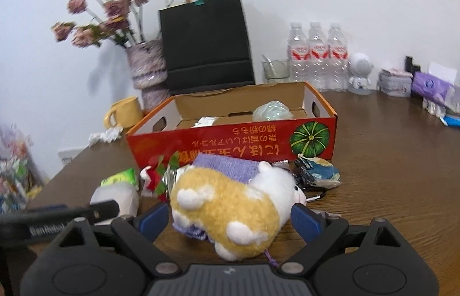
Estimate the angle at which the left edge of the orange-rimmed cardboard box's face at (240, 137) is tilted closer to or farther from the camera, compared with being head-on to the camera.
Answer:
farther by 5 deg
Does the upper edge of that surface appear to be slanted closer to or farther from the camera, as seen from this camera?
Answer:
closer
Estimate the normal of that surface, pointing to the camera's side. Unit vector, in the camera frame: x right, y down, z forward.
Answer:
x=-0.12, y=0.53, z=-0.84
